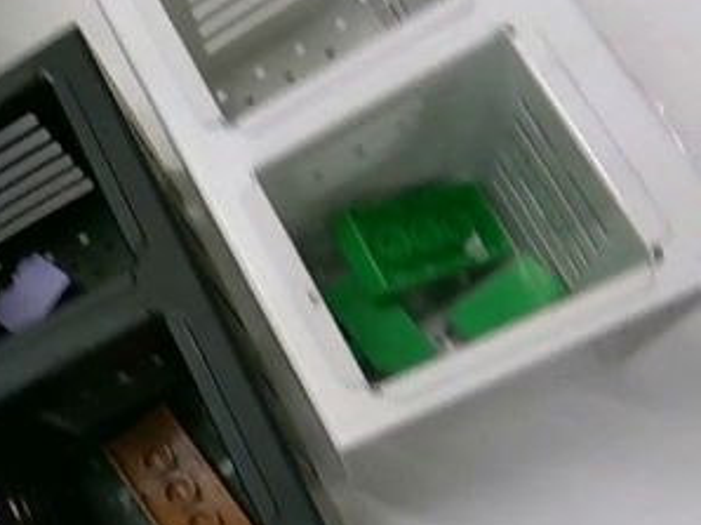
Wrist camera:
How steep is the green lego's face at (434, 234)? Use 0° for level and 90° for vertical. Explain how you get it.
Normal (right, down, forward): (0.52, -0.49, -0.70)
Up: (-0.05, -0.28, -0.96)
Result: 39°
